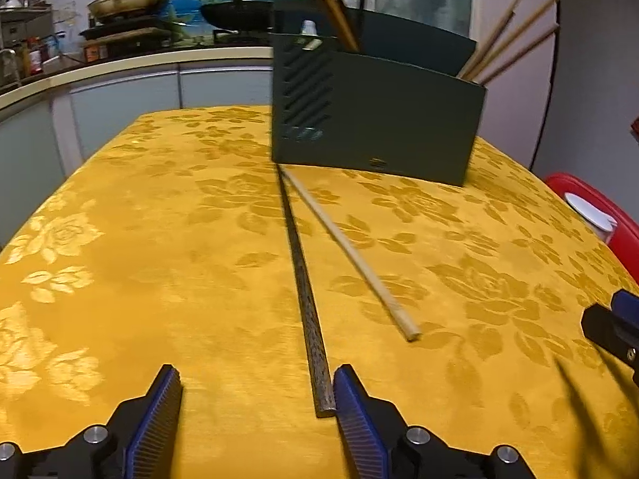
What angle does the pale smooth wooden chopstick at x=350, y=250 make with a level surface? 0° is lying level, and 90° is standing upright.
0°
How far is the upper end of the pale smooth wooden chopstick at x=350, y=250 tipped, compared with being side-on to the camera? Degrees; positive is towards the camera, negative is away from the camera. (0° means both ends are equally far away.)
-49
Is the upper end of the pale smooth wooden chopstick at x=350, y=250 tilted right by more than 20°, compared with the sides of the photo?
No
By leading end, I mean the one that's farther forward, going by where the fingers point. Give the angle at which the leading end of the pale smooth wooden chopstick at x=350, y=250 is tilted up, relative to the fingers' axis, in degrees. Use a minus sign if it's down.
28
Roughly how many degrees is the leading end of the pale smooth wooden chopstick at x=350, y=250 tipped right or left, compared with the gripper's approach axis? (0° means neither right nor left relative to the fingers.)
Left by 16°
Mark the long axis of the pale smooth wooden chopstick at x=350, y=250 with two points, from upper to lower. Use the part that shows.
x=278, y=165 and x=415, y=340
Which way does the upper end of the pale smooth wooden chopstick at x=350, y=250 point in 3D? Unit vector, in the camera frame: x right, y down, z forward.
x=-0.40, y=-0.55, z=0.73
